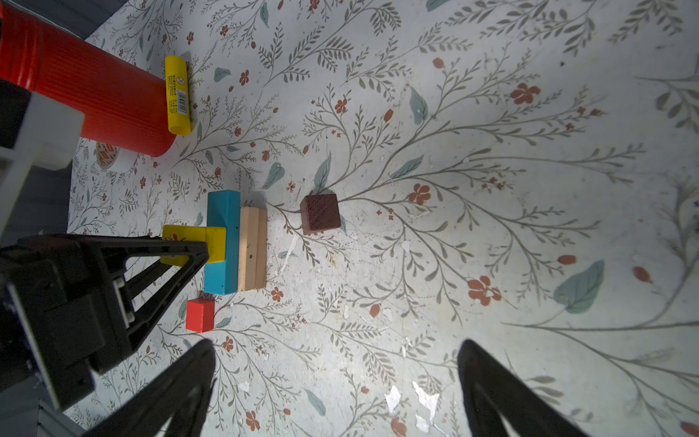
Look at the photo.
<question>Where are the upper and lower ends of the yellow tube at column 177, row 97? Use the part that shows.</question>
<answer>column 174, row 55 and column 179, row 135</answer>
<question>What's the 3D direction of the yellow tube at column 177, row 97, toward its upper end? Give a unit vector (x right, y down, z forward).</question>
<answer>[-0.17, -0.98, 0.13]</answer>
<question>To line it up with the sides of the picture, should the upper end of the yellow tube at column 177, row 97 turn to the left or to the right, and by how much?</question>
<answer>Turn it right by 4°</answer>
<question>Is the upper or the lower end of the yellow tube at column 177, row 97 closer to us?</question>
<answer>Lower</answer>
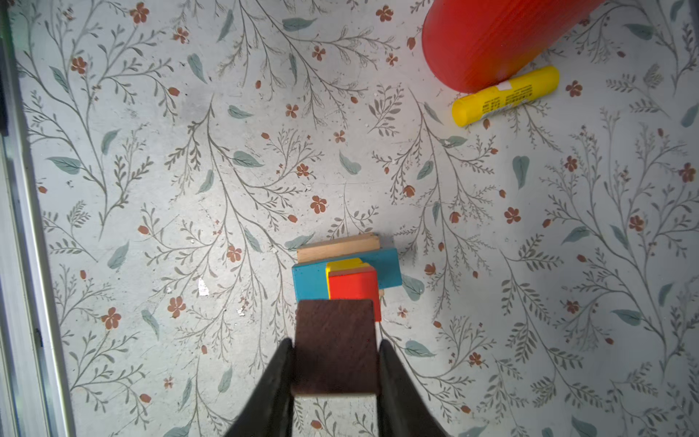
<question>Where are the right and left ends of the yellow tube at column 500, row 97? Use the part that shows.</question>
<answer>column 559, row 74 and column 452, row 116</answer>
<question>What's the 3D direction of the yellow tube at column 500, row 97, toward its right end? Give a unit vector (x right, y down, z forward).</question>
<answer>[0.94, -0.34, 0.05]</answer>
